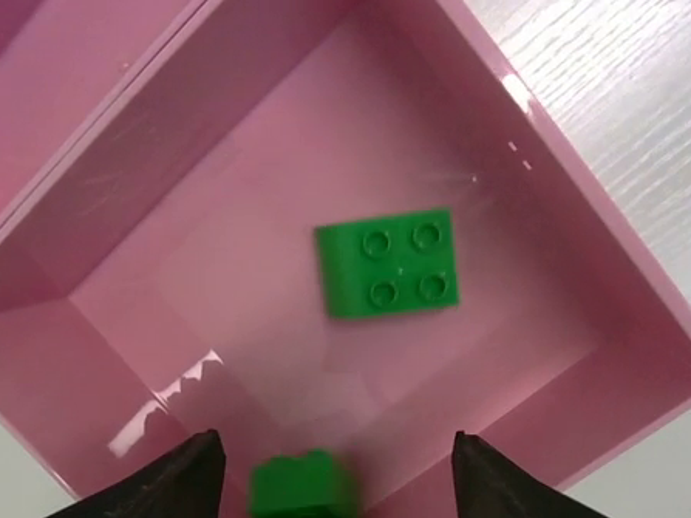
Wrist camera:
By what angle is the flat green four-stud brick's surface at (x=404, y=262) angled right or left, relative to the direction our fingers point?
left by 9 degrees
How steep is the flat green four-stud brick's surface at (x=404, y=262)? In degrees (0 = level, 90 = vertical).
5 degrees
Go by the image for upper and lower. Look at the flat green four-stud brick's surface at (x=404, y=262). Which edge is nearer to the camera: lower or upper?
upper
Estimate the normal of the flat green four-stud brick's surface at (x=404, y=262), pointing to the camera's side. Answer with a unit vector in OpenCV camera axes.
(-0.16, 0.19, -0.97)
